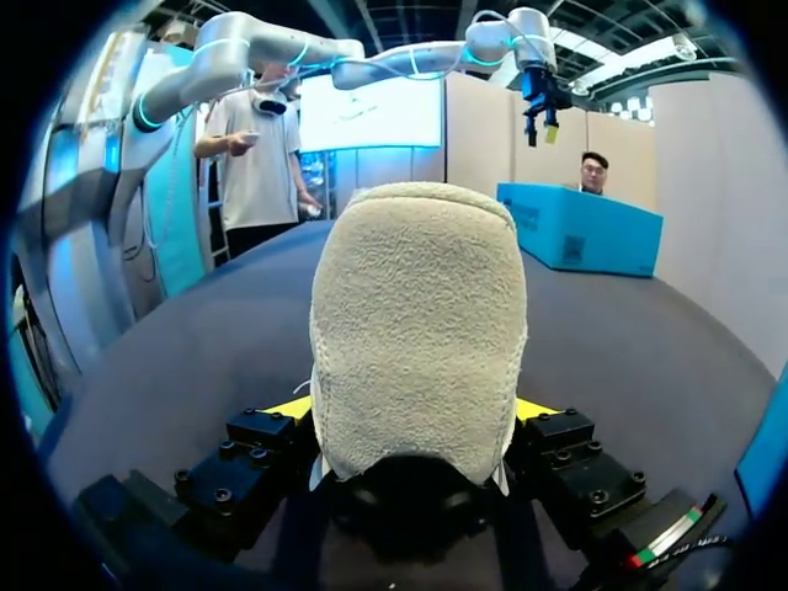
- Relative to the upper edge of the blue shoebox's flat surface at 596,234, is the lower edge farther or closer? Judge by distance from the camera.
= farther
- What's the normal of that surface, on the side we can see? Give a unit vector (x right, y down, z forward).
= (-0.08, 0.42, -0.90)
